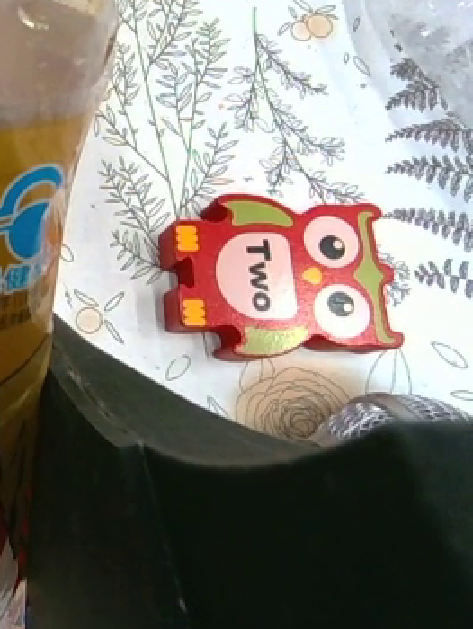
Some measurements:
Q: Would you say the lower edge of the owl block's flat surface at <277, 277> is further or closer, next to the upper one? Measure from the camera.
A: closer
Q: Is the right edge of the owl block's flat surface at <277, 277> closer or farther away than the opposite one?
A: farther away
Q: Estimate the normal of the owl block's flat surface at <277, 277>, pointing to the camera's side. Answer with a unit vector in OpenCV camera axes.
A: (0.35, -0.15, -0.92)
